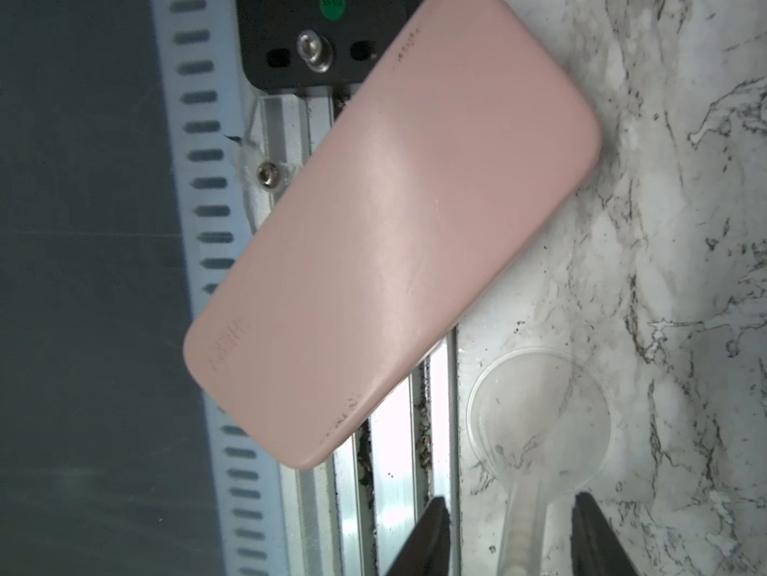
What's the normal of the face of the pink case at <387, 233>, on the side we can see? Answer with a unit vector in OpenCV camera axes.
(-0.40, 0.13, -0.91)

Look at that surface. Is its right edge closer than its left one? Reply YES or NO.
YES

